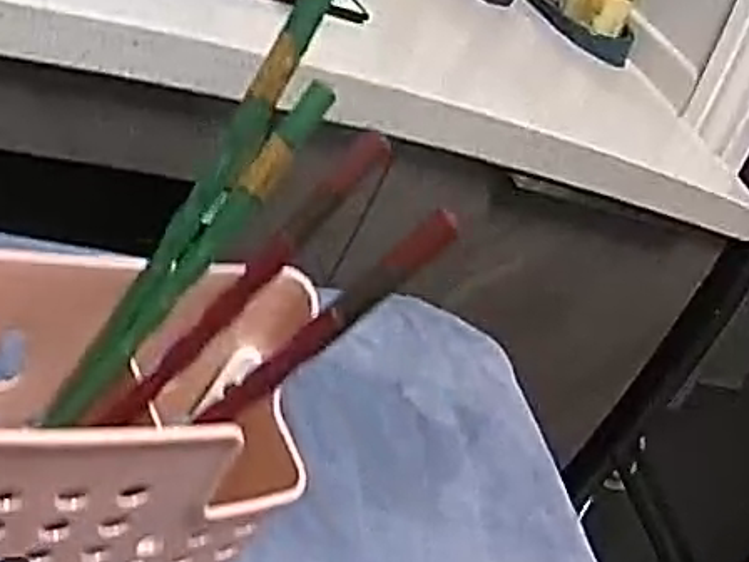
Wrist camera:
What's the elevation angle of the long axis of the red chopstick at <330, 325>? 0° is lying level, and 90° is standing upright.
64°

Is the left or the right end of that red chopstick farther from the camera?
the left end

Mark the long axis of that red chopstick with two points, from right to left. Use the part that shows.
<453, 216> and <200, 430>

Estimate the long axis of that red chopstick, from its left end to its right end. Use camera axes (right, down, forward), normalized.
[0.77, -0.62, -0.16]

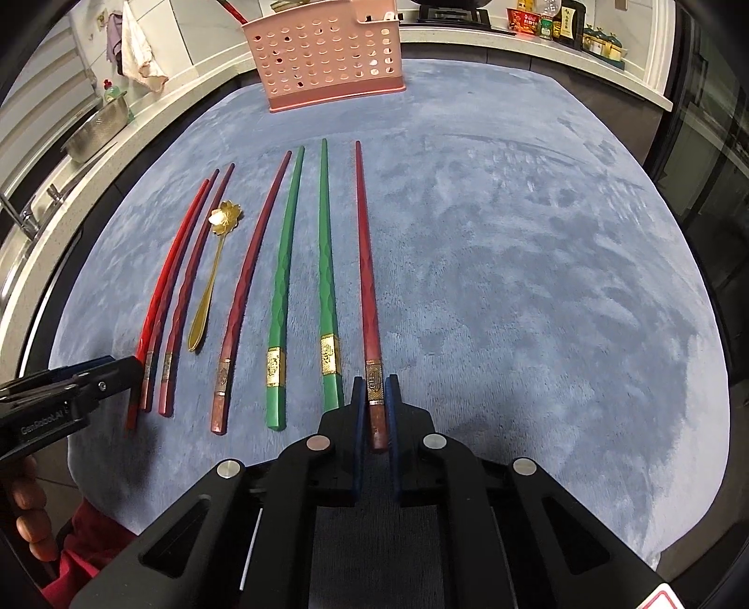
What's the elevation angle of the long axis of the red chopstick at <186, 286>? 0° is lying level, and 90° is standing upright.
0°

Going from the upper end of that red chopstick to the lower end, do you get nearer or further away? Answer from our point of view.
nearer

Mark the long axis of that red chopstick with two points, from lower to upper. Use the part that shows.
<164, 416> and <234, 163>

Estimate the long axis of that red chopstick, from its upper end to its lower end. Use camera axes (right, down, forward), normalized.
[0.10, 0.86, -0.51]

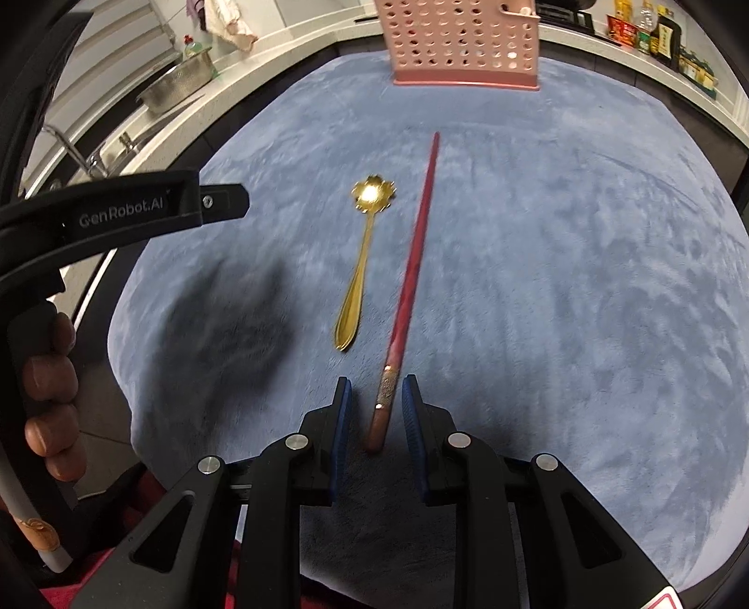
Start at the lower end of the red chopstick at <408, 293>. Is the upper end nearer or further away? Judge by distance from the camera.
further away

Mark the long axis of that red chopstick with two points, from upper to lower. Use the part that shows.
<437, 132> and <372, 453>

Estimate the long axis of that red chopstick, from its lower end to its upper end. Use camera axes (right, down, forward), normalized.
[0.23, -0.88, 0.41]

